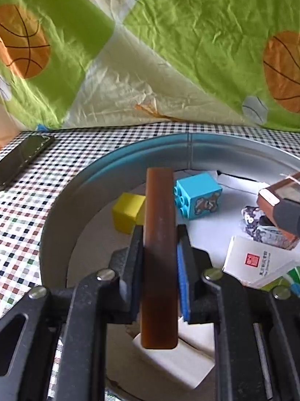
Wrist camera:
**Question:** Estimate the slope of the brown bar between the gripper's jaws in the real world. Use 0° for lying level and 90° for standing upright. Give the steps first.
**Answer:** Ends: upper <161, 167>; lower <159, 349>
Axis, lower to upper (right, down, forward): [0.03, -0.84, 0.55]
Up: [-0.05, -0.73, -0.68]
Result: 14 degrees

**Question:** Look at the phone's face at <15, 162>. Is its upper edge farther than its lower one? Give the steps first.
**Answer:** Normal (right, down, forward): [-0.06, -0.71, -0.70]
Result: yes

